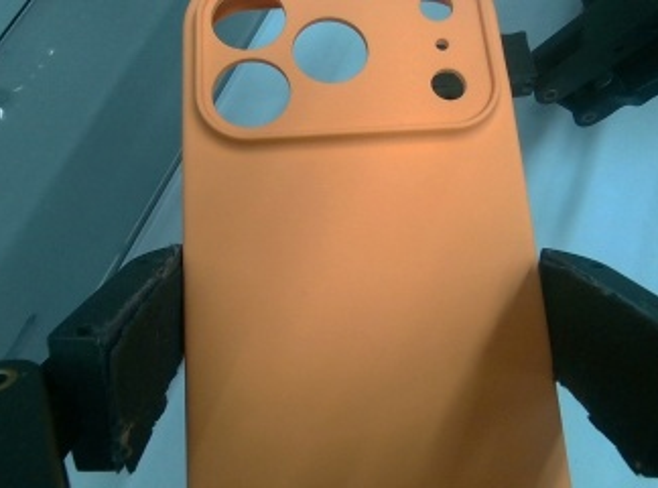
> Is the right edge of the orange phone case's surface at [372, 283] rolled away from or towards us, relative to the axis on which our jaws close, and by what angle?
2 deg away
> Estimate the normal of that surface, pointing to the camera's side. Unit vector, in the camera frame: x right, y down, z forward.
x=0.05, y=-0.16, z=-0.99
